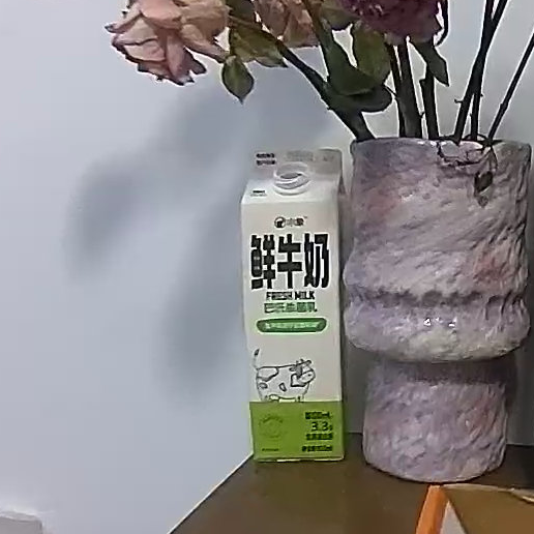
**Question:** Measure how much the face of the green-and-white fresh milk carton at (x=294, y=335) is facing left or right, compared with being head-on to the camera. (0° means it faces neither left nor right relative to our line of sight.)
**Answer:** Left by 9°.

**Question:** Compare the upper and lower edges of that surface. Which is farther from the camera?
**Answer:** Lower.

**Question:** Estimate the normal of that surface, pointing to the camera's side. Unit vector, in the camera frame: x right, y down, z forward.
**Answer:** [-0.19, 0.13, -0.97]

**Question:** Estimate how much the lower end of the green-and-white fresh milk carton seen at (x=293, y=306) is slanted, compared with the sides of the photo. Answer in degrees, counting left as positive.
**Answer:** -3

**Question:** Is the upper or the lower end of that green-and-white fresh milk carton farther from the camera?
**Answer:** Lower.

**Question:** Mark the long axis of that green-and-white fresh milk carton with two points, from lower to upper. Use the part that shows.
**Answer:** (x=303, y=463) and (x=289, y=150)

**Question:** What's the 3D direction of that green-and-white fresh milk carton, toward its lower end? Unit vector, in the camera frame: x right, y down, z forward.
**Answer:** [0.06, 0.99, 0.11]

